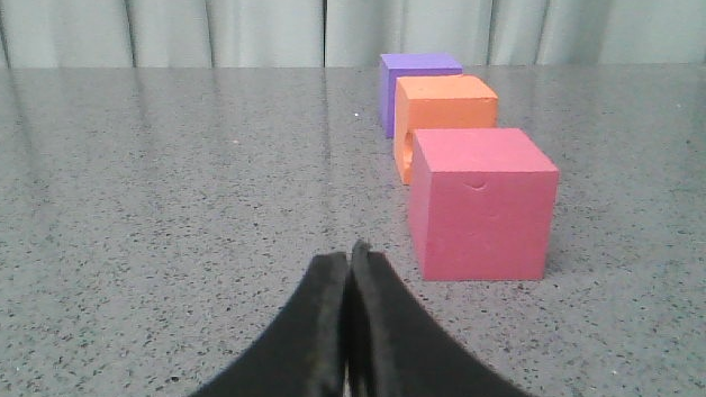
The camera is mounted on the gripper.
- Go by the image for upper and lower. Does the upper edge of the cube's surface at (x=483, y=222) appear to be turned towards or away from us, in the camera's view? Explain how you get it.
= Normal (right, down, forward): x=0.01, y=0.44, z=-0.90
Result: Towards us
